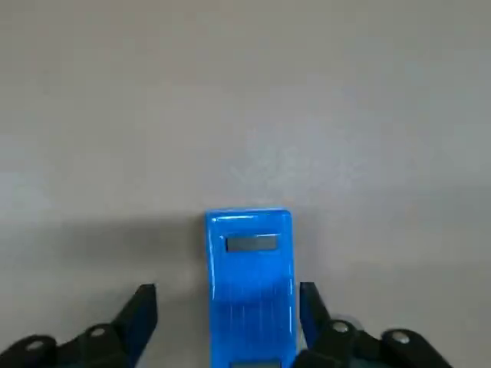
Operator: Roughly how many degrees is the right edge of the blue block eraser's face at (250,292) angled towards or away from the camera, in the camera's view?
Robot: Away from the camera by 5 degrees
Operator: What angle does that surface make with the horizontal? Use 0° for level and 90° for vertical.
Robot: 1 degree
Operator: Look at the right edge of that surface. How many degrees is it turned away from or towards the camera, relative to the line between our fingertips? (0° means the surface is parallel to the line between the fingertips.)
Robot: Away from the camera by 4 degrees
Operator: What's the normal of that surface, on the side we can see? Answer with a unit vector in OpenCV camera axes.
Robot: (0.06, -0.04, -1.00)
